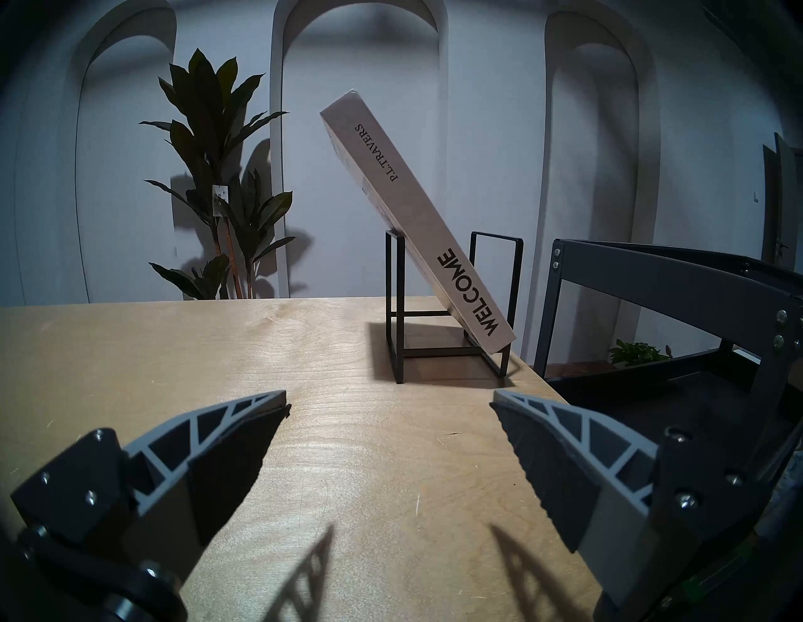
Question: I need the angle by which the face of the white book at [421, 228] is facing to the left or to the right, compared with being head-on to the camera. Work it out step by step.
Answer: Normal (right, down, forward): x=0.11, y=0.31, z=-0.94
Result: right by 10°

